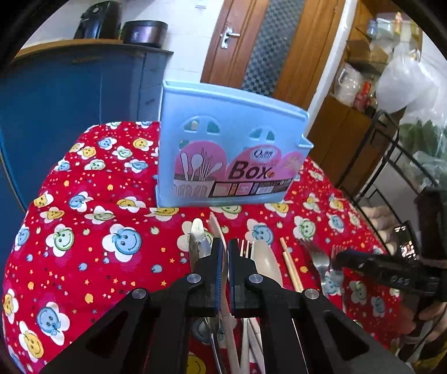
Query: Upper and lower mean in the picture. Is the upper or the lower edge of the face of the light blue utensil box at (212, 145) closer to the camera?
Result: the upper edge
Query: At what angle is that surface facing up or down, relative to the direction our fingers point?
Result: down by 28°
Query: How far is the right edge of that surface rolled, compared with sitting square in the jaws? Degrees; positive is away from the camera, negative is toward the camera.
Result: 14
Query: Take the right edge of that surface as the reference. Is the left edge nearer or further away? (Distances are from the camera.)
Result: nearer
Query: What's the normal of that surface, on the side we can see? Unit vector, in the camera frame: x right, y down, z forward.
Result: [0.24, 0.62, -0.74]
